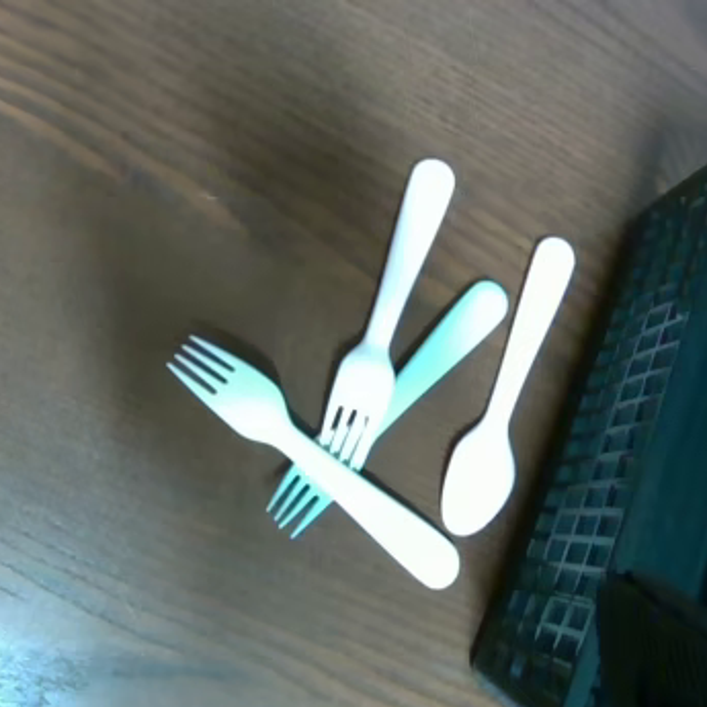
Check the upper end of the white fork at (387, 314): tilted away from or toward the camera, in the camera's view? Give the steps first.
Ends: upper (438, 160); lower (338, 459)
Axis, lower to upper (right, down, forward): [0.30, -0.88, 0.37]
Result: away

